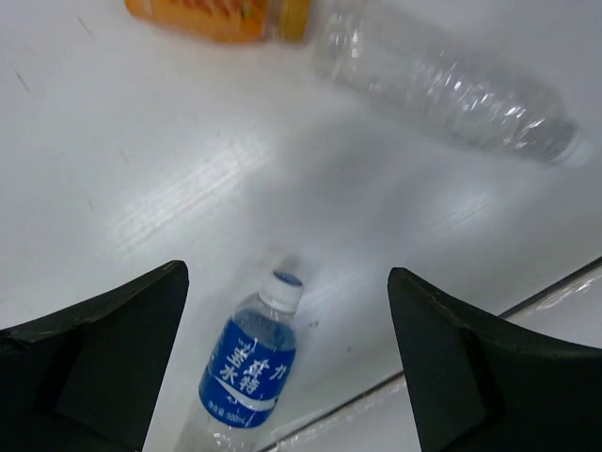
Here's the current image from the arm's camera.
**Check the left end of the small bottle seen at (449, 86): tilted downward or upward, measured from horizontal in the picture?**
Upward.

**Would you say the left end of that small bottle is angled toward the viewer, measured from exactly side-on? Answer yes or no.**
Yes.

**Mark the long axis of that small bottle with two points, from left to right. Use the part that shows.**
(323, 27) and (590, 153)

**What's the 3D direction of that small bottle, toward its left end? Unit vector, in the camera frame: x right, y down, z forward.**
[-0.92, -0.37, -0.11]

